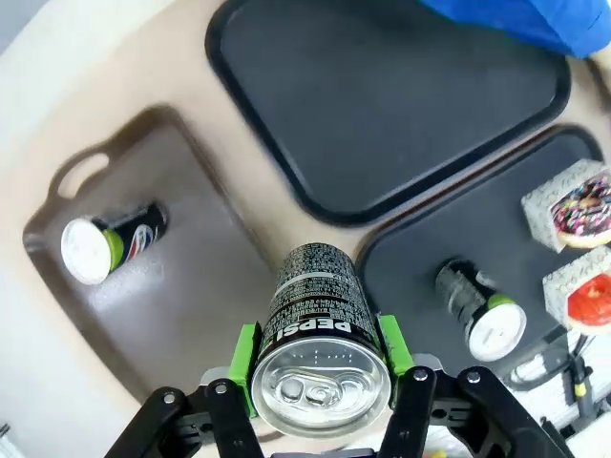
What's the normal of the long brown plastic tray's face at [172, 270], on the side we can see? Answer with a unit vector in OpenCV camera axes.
(-0.04, 0.28, -0.96)

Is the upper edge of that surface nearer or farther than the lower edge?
Nearer

